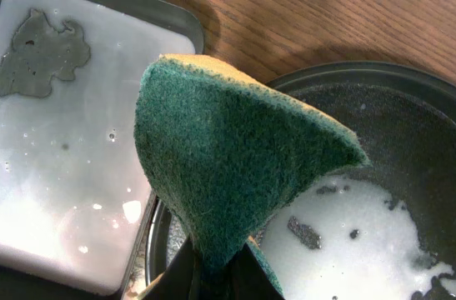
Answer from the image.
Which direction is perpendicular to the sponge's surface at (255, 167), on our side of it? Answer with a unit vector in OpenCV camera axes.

(0.02, 0.16, -0.99)

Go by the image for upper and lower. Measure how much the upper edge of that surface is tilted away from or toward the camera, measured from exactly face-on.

13° toward.

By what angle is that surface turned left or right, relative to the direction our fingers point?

2° left.

